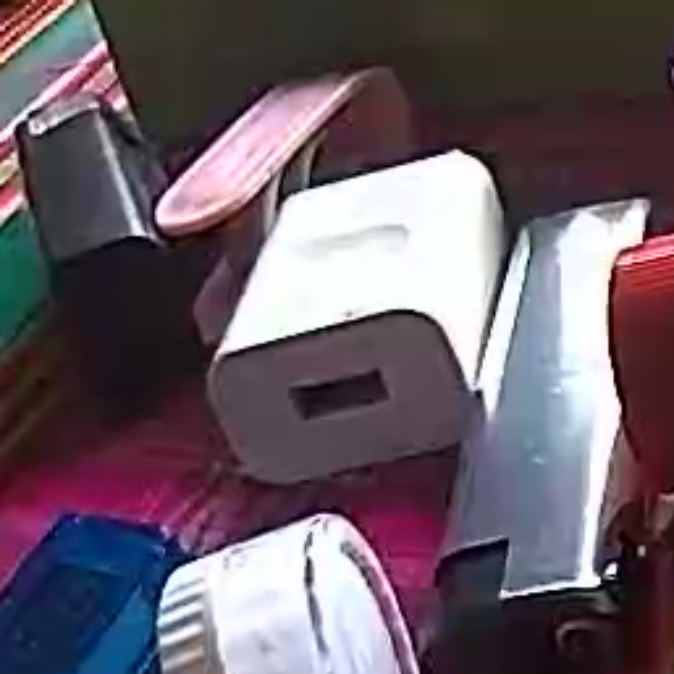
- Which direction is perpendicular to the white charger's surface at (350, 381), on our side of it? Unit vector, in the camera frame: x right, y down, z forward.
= [-0.20, 0.53, -0.82]
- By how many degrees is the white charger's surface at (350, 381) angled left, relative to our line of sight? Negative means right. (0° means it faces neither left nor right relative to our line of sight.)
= 13
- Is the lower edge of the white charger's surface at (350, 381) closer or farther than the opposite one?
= farther
